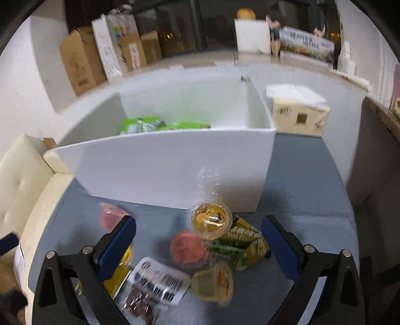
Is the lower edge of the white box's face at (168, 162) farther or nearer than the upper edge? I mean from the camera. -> Farther.
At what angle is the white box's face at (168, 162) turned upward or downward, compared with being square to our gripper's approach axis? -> 35 deg down.
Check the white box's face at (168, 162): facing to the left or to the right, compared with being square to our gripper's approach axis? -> Left.
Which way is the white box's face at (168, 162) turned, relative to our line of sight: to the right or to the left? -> Left.
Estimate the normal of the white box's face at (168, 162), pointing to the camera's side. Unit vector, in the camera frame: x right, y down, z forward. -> x=-0.15, y=0.71, z=-0.69
